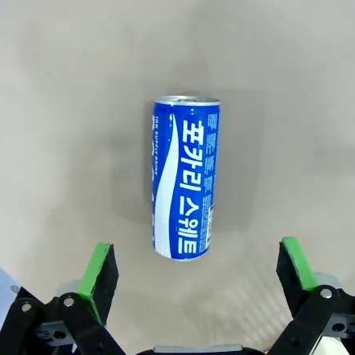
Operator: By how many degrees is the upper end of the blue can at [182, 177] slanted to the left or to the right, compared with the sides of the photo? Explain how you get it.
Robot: Ends: upper [182, 96]; lower [183, 259]
Result: 0°
